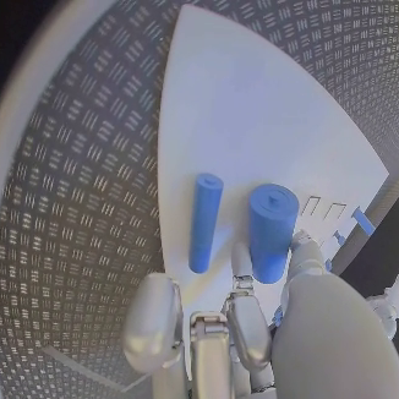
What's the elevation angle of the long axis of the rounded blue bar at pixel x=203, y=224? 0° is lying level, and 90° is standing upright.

0 degrees

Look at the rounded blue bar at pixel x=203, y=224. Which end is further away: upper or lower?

Lower

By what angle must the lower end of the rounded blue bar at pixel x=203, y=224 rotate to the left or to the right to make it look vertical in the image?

Turn it right by 7 degrees

